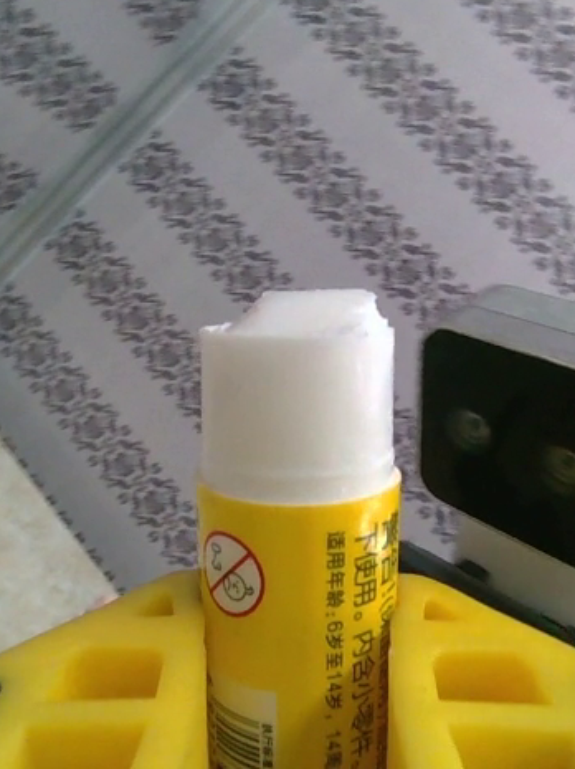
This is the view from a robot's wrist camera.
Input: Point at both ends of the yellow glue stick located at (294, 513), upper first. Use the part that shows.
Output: (288, 290) and (300, 768)
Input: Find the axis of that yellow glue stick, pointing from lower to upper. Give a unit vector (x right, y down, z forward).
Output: (-0.02, -1.00, -0.05)
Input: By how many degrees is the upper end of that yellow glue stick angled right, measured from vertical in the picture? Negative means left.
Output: -1
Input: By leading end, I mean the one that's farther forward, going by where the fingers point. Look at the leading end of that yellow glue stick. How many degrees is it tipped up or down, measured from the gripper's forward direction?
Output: Up by 66°.
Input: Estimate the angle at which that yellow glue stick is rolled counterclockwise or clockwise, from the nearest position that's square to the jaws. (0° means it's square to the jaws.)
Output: Counterclockwise by 2°.
